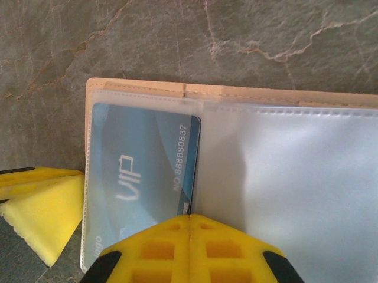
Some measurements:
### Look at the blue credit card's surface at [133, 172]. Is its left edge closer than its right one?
no

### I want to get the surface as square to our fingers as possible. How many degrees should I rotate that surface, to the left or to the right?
turn it 29 deg to the right

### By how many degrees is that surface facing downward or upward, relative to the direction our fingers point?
21 deg upward

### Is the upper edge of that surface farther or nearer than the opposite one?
nearer

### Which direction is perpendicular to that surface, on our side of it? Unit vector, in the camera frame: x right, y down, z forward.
[-0.46, 0.08, -0.88]

